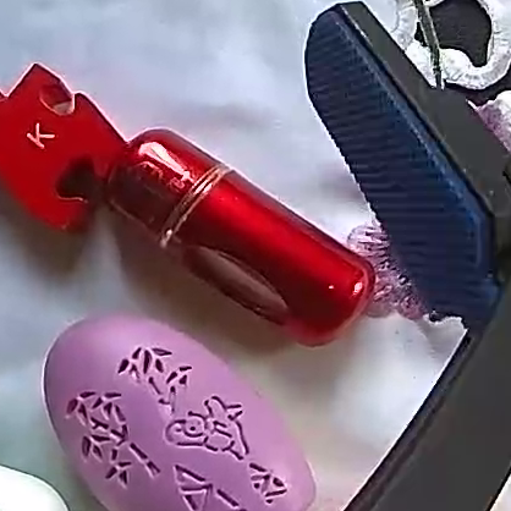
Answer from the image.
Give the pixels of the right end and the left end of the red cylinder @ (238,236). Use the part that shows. (354,319) and (124,148)
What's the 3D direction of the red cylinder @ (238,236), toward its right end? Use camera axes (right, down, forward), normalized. x=0.78, y=0.62, z=-0.05
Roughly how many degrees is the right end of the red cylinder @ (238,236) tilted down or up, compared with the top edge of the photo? Down by 36 degrees
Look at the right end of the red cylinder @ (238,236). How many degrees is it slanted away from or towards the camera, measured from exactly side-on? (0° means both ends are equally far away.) Towards by 5 degrees
